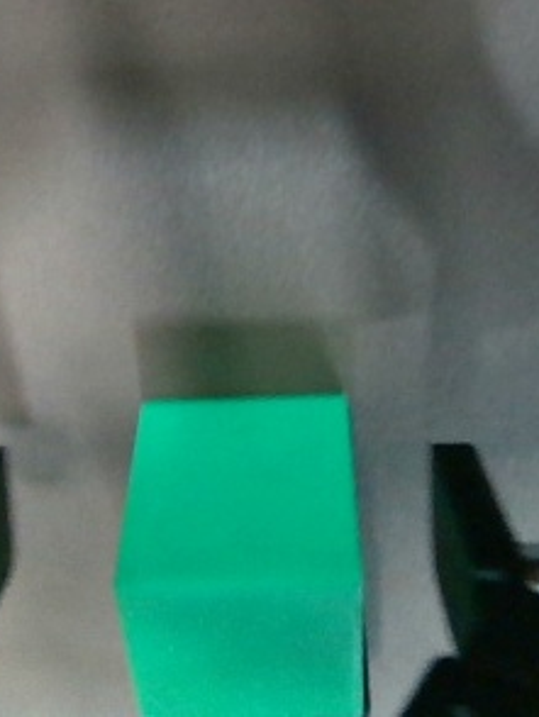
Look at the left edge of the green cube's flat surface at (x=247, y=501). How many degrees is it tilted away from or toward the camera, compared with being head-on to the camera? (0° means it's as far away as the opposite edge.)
away by 2 deg

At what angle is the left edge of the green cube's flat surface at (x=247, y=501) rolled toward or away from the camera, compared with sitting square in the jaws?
0 deg

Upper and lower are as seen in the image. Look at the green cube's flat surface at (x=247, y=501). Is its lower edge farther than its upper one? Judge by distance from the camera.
no

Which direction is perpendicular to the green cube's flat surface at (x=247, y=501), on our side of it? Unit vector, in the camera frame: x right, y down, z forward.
x=-0.01, y=-0.82, z=-0.57

